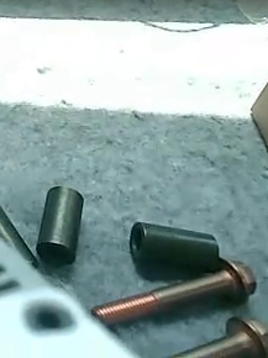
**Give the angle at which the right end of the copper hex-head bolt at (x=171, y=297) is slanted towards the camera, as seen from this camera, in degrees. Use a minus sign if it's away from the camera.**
-29

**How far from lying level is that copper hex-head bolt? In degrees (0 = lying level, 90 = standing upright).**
3 deg

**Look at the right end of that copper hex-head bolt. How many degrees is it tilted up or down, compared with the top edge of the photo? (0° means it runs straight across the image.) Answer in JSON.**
{"direction": "up", "degrees": 15}

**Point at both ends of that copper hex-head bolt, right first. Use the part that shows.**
(x=254, y=275) and (x=93, y=317)

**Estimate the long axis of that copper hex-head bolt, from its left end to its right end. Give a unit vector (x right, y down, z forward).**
(0.84, -0.23, 0.48)

